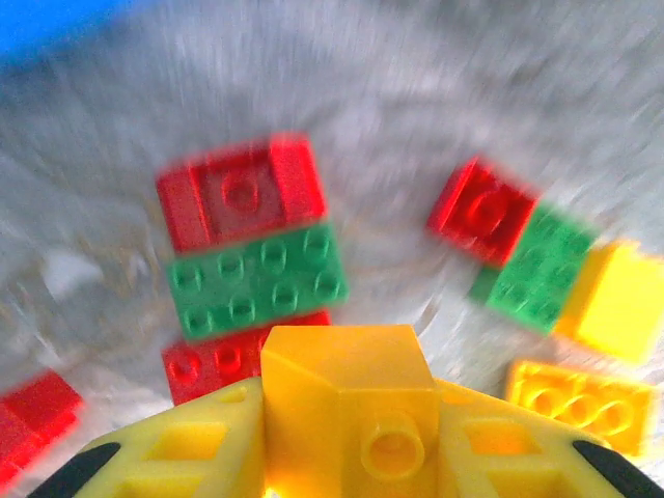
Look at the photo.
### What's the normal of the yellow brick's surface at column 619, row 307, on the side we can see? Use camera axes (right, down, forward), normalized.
(0.09, 0.00, -1.00)

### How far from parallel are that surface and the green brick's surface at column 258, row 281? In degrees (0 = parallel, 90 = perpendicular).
2°

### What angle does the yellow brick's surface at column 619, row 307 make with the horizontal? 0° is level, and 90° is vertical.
1°

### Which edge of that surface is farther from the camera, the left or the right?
right

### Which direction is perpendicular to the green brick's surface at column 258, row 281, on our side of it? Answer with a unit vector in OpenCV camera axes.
(0.10, 0.03, -0.99)

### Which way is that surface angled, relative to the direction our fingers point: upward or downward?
up

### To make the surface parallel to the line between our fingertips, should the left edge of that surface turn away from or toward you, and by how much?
turn it 7° away from me

